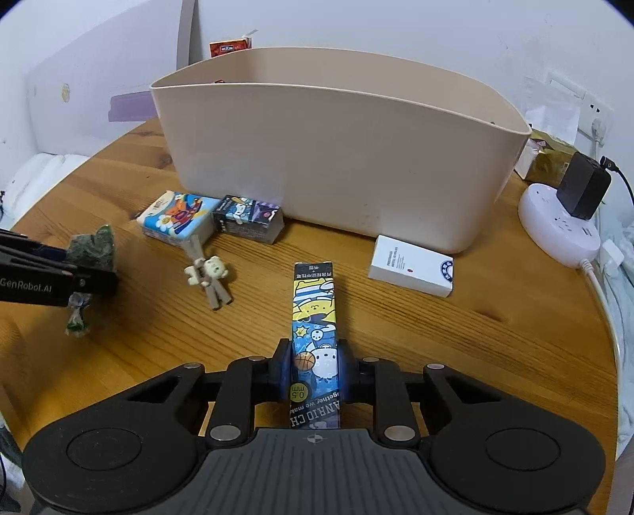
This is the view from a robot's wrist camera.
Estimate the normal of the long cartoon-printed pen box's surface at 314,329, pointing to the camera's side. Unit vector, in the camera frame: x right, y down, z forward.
x=-0.07, y=-0.66, z=-0.75
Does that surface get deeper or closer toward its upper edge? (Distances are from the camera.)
deeper
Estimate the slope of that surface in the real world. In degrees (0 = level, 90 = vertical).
6°
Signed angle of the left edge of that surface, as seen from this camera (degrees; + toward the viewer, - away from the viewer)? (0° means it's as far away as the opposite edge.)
-5
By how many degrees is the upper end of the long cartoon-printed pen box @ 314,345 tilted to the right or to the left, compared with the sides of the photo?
0°
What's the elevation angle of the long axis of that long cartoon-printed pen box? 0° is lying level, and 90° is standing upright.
2°
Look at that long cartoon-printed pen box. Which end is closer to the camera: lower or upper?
lower
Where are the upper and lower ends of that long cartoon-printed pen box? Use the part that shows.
314,261 and 314,429
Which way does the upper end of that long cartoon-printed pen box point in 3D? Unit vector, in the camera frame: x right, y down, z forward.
x=-0.01, y=-0.76, z=0.65
